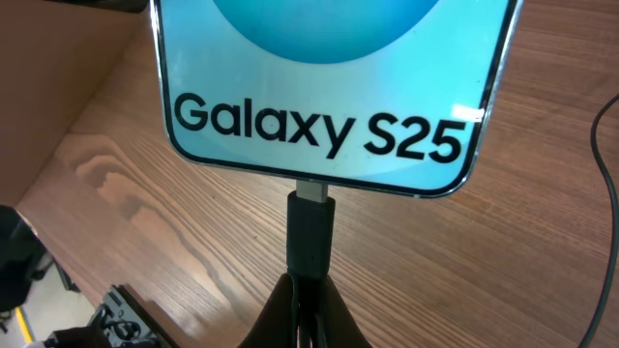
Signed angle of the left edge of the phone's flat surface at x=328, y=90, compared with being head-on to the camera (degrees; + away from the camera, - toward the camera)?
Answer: 7
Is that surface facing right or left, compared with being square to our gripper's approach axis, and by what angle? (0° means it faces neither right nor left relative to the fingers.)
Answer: Left by 10°
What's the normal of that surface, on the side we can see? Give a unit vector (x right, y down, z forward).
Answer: x=-0.18, y=0.38, z=-0.91
